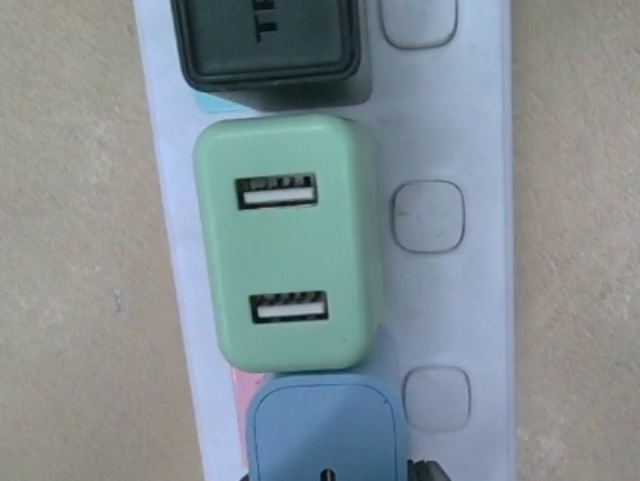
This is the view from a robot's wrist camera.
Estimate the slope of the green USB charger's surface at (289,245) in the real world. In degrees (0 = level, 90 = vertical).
9 degrees
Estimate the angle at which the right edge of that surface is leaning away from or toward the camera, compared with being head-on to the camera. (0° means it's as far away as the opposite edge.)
toward the camera by 3 degrees
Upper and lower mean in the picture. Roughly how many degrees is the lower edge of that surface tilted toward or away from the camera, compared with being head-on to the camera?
away from the camera by 3 degrees
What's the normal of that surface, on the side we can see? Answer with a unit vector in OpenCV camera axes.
[-0.02, 0.05, -1.00]
